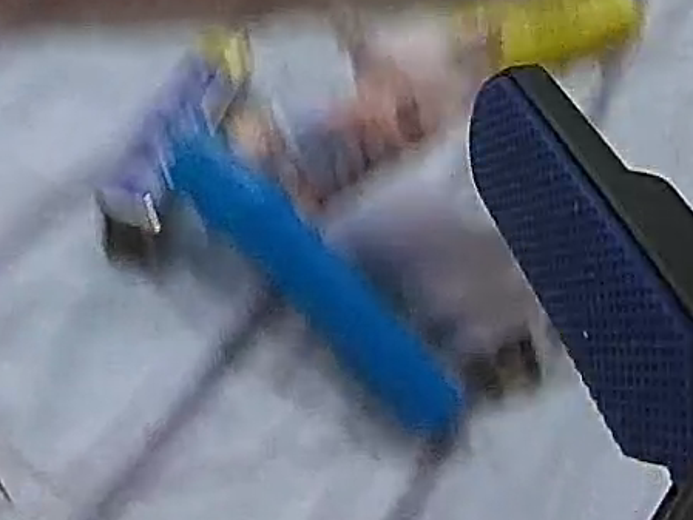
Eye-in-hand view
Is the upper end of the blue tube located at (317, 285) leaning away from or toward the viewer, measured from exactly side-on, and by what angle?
10° away from the viewer
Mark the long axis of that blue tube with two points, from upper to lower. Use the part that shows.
(179, 138) and (457, 427)
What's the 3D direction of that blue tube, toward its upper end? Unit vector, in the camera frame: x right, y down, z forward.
(-0.68, -0.71, 0.17)
